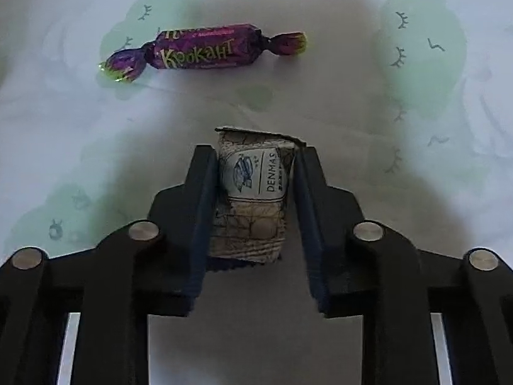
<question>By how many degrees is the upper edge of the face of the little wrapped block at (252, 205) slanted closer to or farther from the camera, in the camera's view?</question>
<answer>farther by 1 degree</answer>
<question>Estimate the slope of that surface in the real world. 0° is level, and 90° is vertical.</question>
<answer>16 degrees</answer>
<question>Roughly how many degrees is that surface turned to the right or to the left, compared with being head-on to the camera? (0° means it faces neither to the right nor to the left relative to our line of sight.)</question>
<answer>left by 2 degrees</answer>
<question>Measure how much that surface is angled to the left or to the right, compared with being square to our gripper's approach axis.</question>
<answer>left by 3 degrees</answer>
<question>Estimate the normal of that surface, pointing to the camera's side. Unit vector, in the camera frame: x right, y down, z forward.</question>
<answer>x=-0.02, y=-0.06, z=-1.00</answer>
